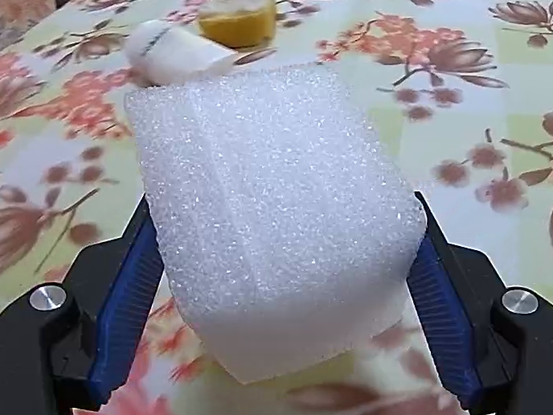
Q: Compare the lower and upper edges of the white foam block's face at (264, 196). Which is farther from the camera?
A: upper
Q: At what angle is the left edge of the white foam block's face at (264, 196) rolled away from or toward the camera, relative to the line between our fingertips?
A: 3 deg away
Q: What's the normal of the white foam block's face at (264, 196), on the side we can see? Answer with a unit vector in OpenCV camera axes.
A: (-0.05, -0.38, -0.93)
